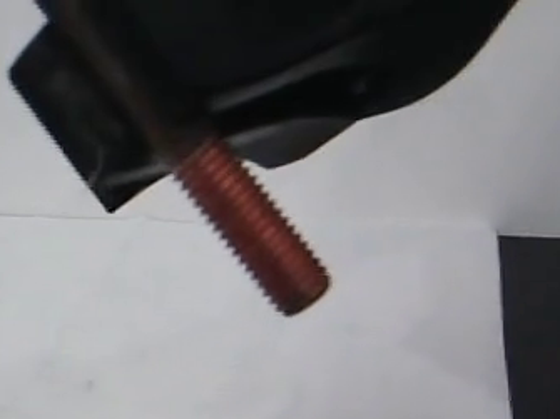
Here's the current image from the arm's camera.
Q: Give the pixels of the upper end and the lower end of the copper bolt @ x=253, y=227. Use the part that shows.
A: x=192, y=152 and x=313, y=302
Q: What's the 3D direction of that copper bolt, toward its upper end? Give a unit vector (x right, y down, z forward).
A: [-0.61, -0.76, -0.21]
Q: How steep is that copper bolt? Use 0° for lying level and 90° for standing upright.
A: 54 degrees
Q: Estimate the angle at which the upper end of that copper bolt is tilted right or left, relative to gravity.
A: 36 degrees left
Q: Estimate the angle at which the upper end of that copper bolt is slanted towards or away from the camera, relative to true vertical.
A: 6 degrees away
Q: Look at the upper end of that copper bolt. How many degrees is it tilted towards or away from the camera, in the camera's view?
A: 12 degrees towards
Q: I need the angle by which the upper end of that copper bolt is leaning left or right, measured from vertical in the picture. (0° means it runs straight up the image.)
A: 39 degrees left
